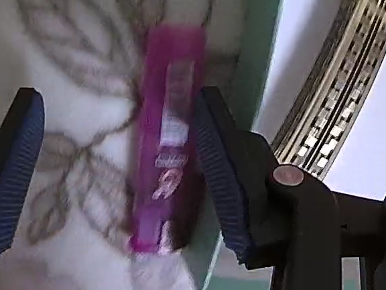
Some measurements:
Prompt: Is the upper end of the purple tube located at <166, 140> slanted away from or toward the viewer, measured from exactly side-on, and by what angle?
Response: 15° toward

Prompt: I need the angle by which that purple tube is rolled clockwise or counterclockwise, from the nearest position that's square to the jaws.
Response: 2° CW

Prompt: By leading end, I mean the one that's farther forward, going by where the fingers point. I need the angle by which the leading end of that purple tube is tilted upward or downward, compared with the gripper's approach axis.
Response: 68° up

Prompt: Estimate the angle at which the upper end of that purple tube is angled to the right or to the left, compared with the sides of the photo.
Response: 3° right

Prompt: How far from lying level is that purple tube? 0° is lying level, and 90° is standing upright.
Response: 0°

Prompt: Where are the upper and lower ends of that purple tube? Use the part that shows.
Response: <172, 25> and <158, 253>

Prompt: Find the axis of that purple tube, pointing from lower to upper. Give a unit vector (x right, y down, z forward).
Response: (0.05, -0.97, -0.24)

